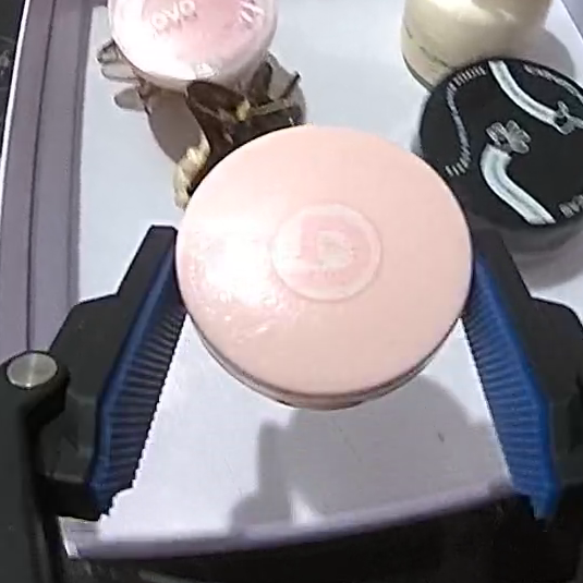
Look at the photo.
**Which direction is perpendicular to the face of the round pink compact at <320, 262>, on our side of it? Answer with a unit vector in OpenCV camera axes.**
x=0.00, y=-0.28, z=-0.96

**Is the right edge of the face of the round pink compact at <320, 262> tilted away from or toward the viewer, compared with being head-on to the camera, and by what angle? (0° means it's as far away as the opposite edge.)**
2° away from the viewer

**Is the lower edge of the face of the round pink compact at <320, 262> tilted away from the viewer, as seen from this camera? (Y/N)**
N

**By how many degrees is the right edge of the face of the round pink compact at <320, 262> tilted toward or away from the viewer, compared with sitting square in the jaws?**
2° away from the viewer

